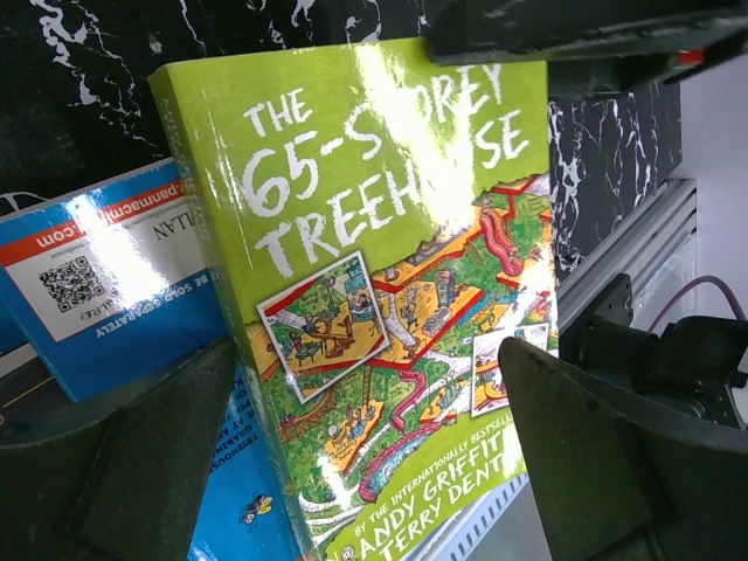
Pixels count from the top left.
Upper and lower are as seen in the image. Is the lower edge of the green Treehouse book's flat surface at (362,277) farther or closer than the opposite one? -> Farther
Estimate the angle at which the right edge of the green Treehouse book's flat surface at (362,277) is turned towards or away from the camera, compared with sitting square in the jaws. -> 31° away
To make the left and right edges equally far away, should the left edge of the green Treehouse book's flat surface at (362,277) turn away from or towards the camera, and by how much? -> Turn it 30° away from the camera
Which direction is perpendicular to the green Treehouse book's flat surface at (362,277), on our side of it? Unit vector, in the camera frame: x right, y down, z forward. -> (0.52, 0.21, -0.83)
